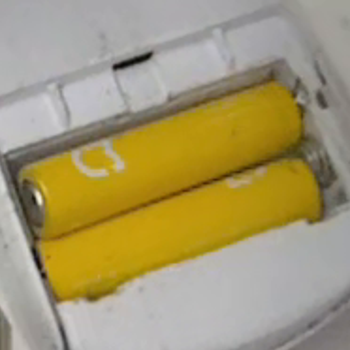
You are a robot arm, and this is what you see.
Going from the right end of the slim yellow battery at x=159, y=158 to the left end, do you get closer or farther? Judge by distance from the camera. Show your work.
Ends: left x=23, y=208; right x=300, y=106
Axis, right to left (right, down, forward): x=-0.91, y=0.33, z=-0.25
Result: Closer.

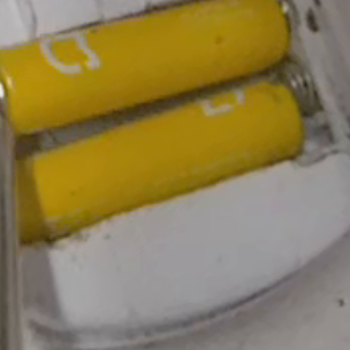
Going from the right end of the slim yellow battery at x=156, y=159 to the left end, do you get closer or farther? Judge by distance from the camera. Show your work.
Ends: left x=13, y=207; right x=302, y=110
Axis, right to left (right, down, forward): x=-0.90, y=0.30, z=-0.31
Result: Closer.

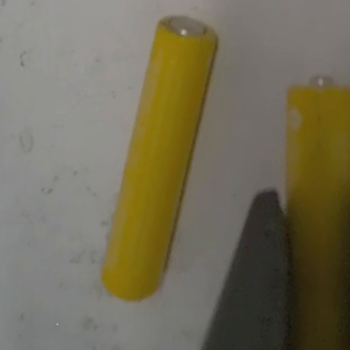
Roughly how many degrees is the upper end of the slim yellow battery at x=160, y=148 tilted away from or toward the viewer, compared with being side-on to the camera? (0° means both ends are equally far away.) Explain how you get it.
Ends: upper x=188, y=18; lower x=128, y=300
Axis, lower to upper (right, down, forward): x=0.19, y=-0.87, z=-0.46
Result: Toward by 27 degrees.

